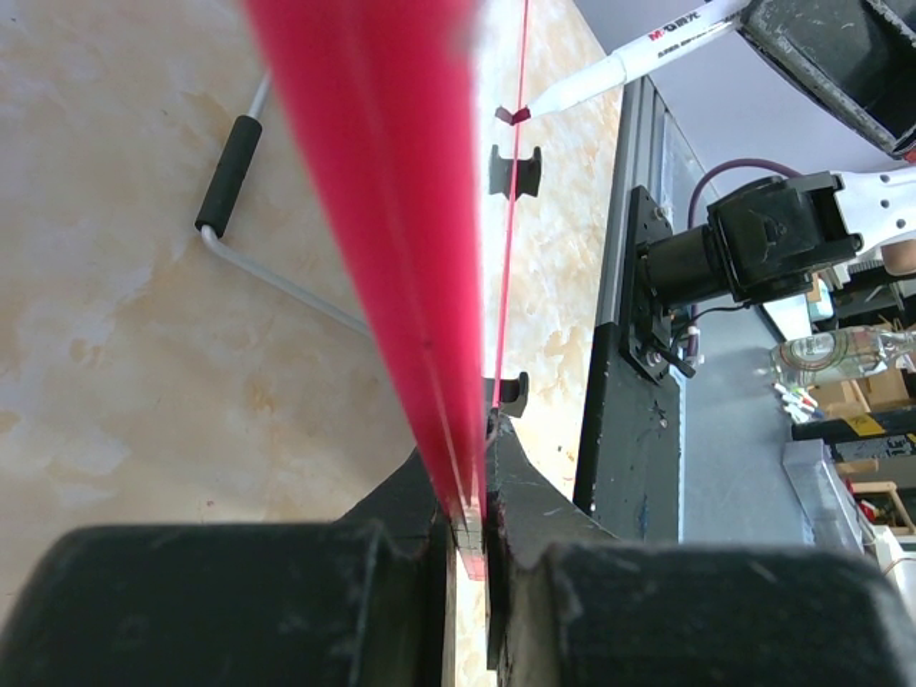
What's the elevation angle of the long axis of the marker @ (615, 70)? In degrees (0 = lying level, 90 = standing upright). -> 56°
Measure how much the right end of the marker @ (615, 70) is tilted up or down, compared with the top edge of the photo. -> 25° up
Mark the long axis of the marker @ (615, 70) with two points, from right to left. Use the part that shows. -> (750, 5) and (501, 124)
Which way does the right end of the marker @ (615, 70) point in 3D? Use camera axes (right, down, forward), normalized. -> (0.91, -0.39, -0.14)
